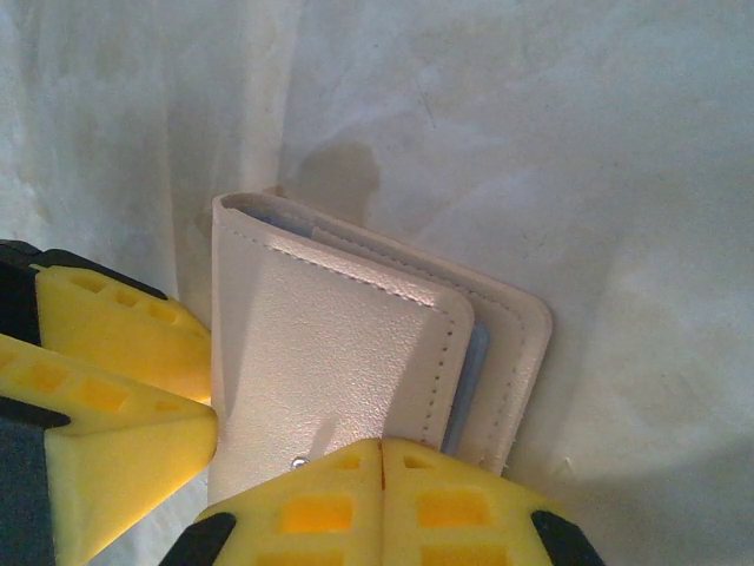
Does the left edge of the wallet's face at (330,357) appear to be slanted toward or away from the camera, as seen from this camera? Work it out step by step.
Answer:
Normal (right, down, forward): (-0.53, 0.21, -0.82)
Result: Away.
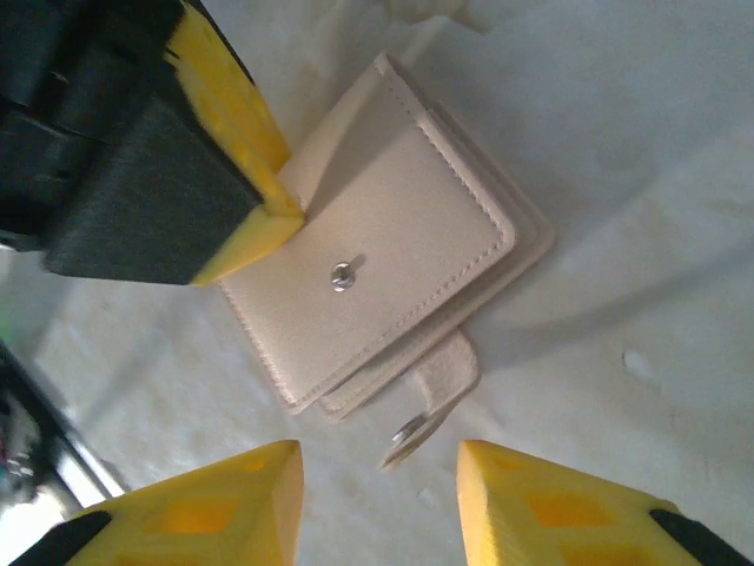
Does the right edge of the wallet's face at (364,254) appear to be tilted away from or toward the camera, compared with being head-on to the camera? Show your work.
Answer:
Normal (right, down, forward): (-0.54, 0.05, -0.84)
Result: Toward.
